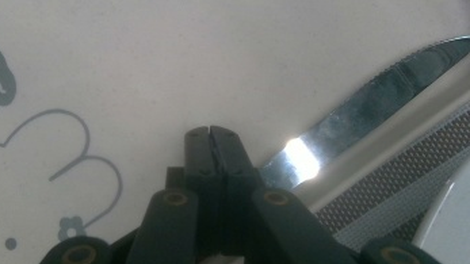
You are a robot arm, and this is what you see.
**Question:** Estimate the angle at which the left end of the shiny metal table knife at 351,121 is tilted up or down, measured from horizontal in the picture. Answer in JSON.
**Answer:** {"direction": "down", "degrees": 37}

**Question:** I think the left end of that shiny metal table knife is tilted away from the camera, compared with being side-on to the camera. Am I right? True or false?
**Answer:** false

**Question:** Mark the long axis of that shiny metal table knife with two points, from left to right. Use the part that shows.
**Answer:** 267,185 and 466,35

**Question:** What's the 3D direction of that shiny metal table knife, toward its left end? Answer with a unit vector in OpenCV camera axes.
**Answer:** [-0.79, 0.59, -0.17]

